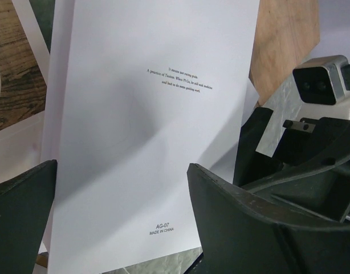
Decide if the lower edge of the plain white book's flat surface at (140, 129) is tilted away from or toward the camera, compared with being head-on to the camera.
away from the camera
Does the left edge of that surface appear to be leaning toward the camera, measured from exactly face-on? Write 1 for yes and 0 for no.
1
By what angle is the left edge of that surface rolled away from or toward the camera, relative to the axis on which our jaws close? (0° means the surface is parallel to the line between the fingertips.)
toward the camera by 35°
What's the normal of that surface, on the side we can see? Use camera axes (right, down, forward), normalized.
x=0.69, y=0.18, z=-0.70
